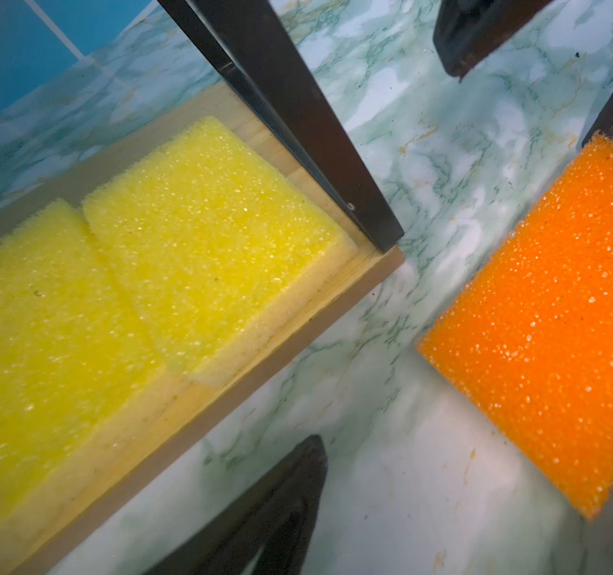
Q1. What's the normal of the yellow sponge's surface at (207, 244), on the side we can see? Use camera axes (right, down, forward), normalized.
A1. (-0.52, -0.45, -0.73)

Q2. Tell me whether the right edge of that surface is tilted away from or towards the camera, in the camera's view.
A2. towards the camera

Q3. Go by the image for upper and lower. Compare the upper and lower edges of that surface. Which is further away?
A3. the upper edge

